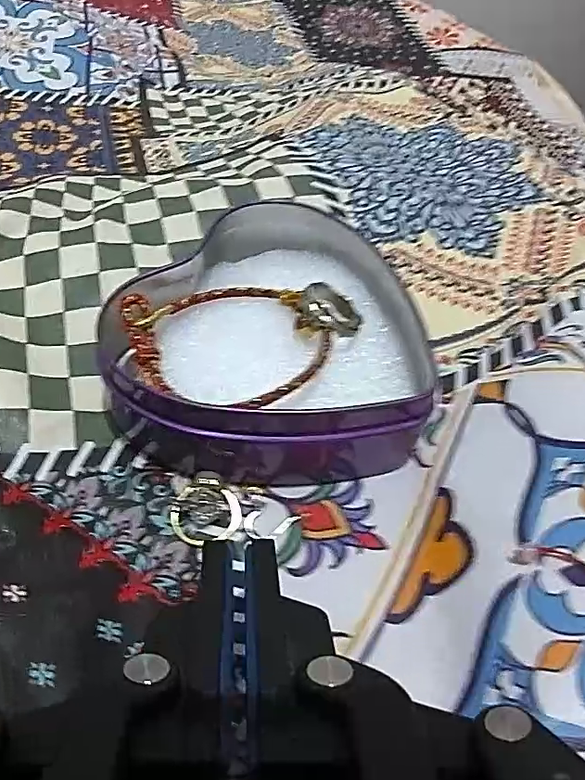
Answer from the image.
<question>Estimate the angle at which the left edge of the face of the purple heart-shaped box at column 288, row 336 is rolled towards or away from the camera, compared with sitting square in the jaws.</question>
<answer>6° away.</answer>
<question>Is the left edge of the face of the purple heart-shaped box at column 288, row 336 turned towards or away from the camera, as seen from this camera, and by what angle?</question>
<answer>3° away.</answer>
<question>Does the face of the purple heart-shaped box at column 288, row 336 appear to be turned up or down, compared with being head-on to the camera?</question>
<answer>Up.</answer>
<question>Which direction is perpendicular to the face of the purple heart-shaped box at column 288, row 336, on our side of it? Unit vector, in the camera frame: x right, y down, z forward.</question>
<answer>[-0.03, -0.62, -0.78]</answer>
